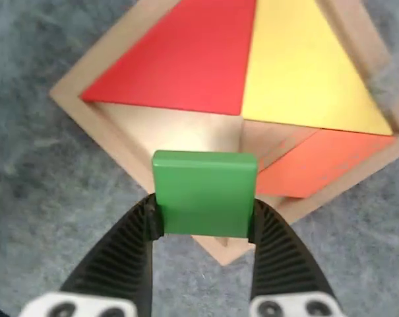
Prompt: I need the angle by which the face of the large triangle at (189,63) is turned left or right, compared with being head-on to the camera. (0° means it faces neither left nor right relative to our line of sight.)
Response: 5° left.

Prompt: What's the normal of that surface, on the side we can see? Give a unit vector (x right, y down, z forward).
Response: [-0.06, 0.37, -0.93]

